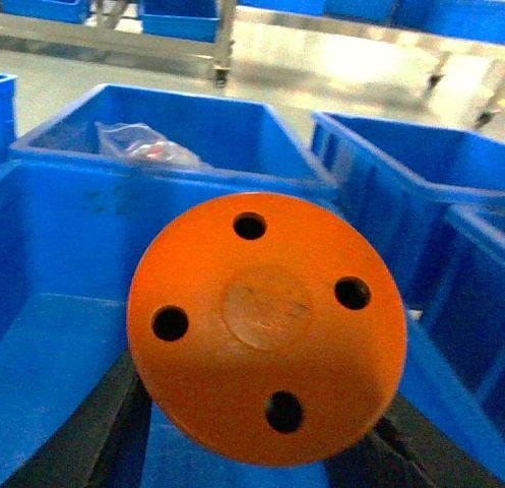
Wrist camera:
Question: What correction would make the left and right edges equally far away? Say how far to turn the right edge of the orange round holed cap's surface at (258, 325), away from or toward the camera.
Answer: turn it 4 deg toward the camera

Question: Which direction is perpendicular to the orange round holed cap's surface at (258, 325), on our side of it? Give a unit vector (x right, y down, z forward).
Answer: [0.06, -0.05, -1.00]

